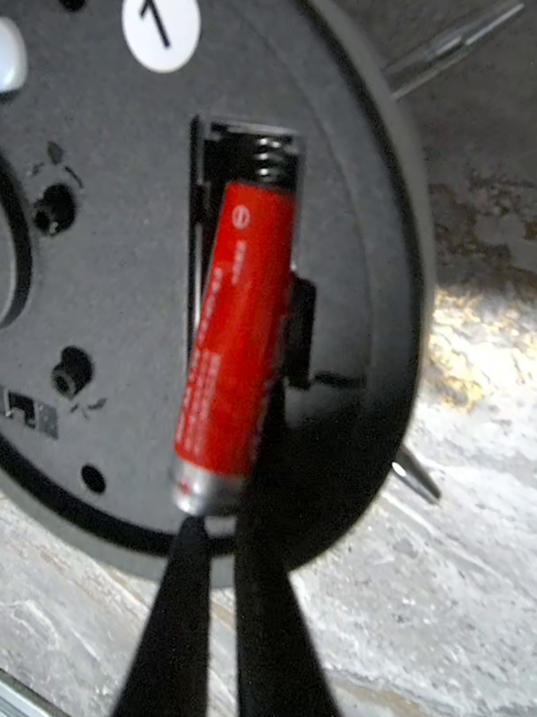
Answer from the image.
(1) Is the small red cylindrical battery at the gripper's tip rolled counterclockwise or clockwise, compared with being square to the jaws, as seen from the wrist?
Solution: Clockwise
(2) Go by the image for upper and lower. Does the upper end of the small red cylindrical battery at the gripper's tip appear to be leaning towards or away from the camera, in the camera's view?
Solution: Towards
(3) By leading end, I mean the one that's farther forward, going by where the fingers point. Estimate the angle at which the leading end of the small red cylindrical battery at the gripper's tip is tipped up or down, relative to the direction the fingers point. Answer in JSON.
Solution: {"direction": "up", "degrees": 69}
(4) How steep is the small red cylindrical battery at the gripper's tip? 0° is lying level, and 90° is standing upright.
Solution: 16 deg
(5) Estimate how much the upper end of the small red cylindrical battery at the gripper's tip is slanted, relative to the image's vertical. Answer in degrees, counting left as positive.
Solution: -10
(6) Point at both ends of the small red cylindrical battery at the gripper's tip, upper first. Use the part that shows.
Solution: (264, 185) and (204, 517)
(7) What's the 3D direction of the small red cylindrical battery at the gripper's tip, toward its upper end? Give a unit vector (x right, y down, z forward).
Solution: x=0.20, y=-0.94, z=-0.29
